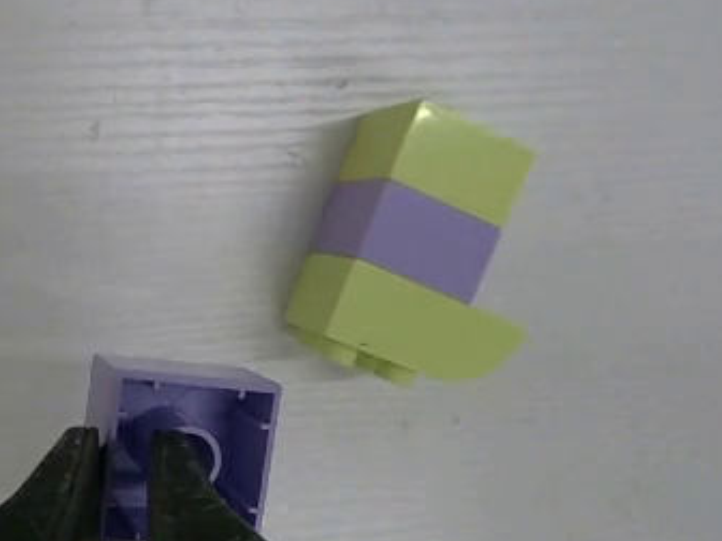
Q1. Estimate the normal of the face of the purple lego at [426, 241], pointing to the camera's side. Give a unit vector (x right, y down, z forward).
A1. [0.41, 0.07, -0.91]

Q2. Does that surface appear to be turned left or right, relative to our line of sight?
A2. Right

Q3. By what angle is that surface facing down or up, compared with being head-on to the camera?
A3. Down by 2 degrees

